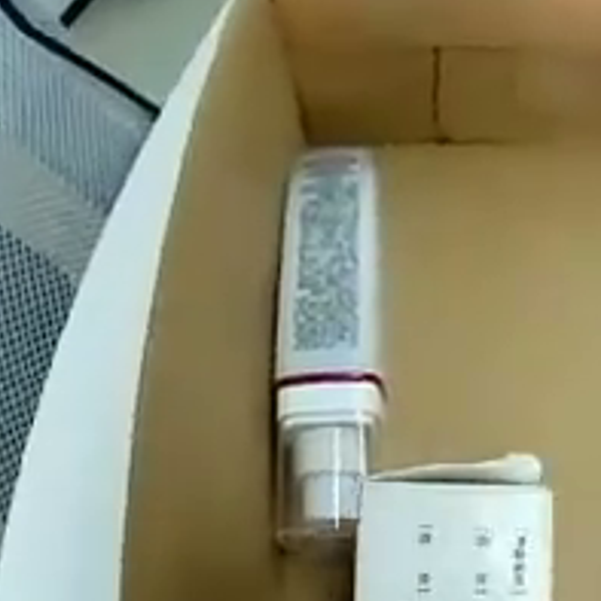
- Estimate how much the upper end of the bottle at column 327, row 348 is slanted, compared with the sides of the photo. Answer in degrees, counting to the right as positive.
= 2
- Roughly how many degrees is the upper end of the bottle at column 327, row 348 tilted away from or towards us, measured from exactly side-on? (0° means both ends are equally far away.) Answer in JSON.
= {"direction": "away", "degrees": 24}
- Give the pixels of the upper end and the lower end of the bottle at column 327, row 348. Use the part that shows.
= column 338, row 149 and column 323, row 548
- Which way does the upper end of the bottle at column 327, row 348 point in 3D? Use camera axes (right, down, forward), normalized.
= x=0.05, y=-0.90, z=0.44
